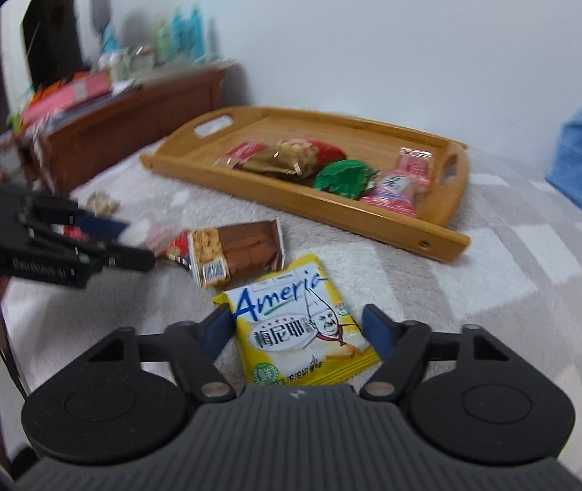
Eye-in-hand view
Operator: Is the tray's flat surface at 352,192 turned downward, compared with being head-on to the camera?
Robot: no
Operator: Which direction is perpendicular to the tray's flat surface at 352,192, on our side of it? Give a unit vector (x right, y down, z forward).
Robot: [-0.01, -0.80, -0.60]
